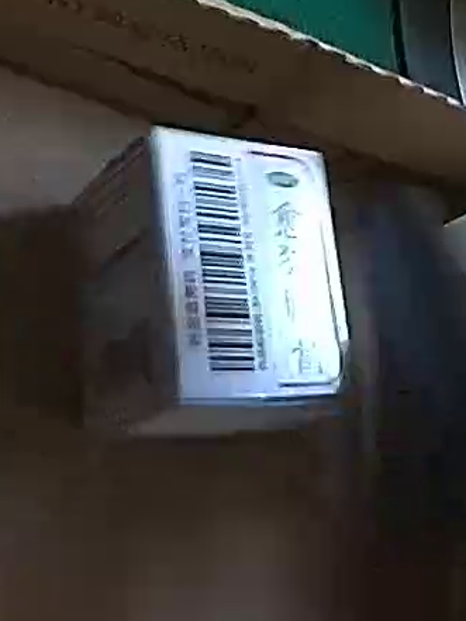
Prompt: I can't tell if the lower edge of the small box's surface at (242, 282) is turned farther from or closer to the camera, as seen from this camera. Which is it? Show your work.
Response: Normal (right, down, forward): x=0.50, y=-0.24, z=-0.83
Result: Closer.

